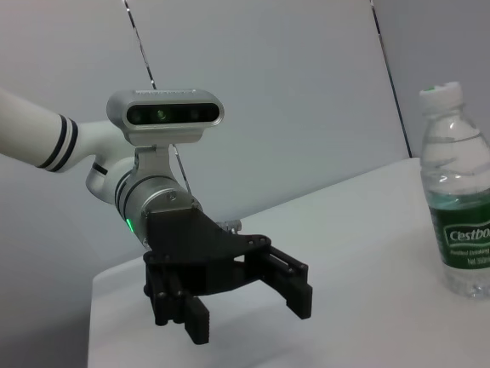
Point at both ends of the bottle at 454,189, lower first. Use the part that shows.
464,297 and 443,83
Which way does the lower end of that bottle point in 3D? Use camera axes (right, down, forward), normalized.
(0.14, 0.98, 0.15)
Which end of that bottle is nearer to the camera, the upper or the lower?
upper
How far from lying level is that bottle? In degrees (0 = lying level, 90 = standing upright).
80 degrees
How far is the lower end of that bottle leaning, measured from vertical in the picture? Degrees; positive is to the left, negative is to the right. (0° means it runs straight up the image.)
-6
